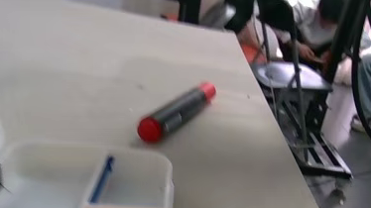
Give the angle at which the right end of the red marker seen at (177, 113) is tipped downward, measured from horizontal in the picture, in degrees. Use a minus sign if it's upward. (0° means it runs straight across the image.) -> -34
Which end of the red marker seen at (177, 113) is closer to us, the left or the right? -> Left
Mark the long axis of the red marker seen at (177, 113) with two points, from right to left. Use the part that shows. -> (215, 87) and (140, 138)
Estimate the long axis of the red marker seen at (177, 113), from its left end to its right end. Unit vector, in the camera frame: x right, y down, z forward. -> x=0.43, y=-0.28, z=0.86
